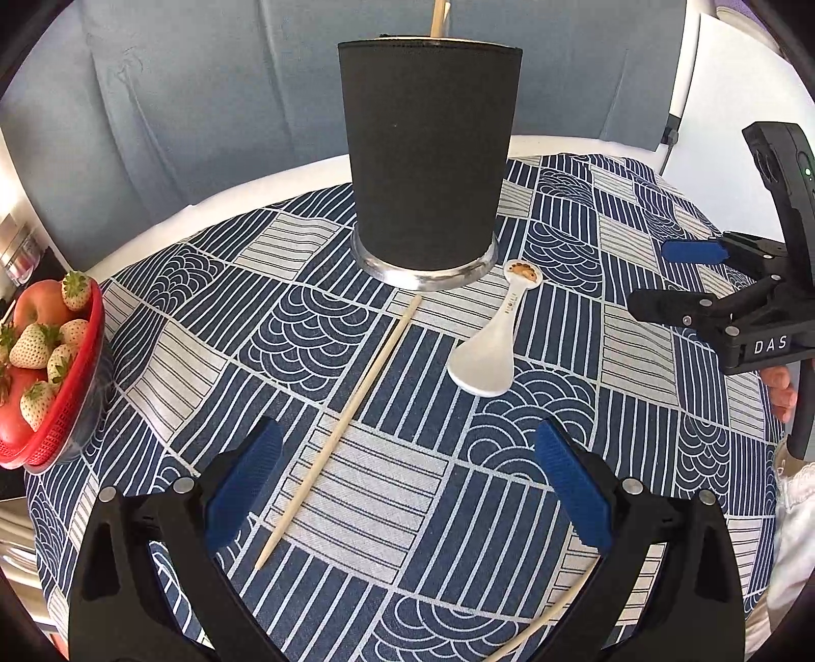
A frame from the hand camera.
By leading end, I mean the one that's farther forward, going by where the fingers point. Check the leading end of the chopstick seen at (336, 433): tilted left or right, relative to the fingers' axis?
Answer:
Right.
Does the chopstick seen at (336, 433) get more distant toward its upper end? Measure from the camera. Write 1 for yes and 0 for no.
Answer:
1
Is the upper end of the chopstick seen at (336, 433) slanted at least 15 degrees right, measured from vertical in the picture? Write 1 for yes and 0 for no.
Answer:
1
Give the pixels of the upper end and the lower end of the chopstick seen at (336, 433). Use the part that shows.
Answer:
(419, 295) and (256, 570)
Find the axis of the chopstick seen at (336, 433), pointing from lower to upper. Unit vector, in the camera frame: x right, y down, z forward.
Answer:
[0.43, -0.74, 0.51]
